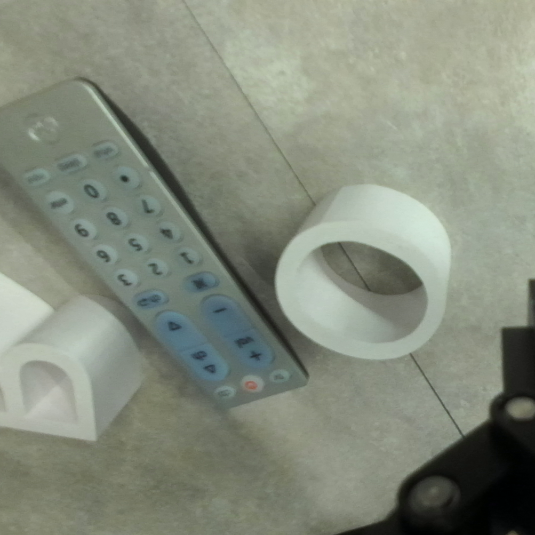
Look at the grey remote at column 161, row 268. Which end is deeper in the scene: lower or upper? the lower end
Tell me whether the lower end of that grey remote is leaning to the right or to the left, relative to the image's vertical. to the right
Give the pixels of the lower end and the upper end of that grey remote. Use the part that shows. column 275, row 406 and column 21, row 99
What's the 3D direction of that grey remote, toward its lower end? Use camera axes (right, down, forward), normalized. (0.51, 0.79, 0.34)
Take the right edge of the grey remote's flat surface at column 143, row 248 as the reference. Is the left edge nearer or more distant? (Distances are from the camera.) more distant
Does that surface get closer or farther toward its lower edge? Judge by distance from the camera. farther
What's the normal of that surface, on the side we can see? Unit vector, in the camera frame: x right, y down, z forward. (-0.25, 0.51, -0.82)
